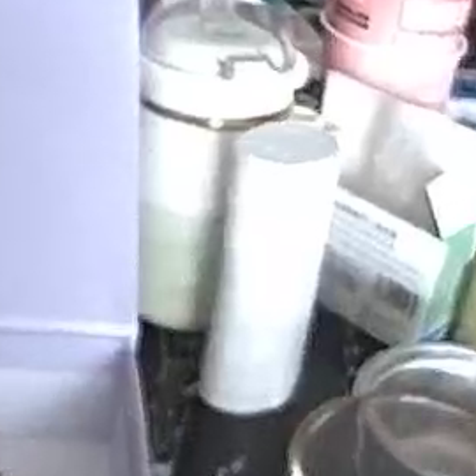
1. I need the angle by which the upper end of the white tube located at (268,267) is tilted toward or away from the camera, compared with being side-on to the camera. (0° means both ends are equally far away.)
Toward the camera by 30°.
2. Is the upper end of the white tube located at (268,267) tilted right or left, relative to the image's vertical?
Right.
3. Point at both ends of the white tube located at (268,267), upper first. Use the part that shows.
(292,119) and (239,415)
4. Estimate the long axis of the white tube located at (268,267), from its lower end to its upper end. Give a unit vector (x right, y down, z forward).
x=0.14, y=-0.87, z=-0.47
